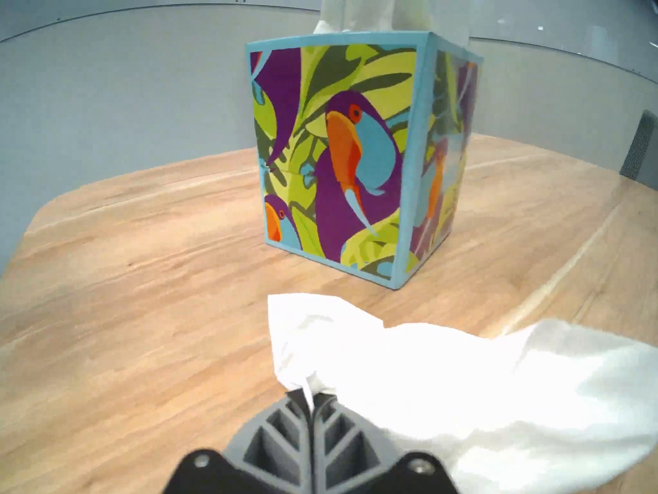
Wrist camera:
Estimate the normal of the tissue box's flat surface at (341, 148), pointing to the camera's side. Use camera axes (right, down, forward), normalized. [-0.55, 0.37, -0.75]
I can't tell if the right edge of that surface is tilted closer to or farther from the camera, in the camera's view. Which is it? closer
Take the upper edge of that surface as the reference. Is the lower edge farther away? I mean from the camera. yes
